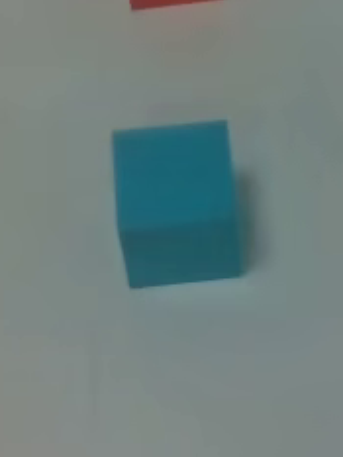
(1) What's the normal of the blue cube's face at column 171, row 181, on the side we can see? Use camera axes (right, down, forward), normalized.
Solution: (-0.07, -0.54, -0.84)
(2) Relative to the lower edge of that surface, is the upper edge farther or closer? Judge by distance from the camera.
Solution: farther
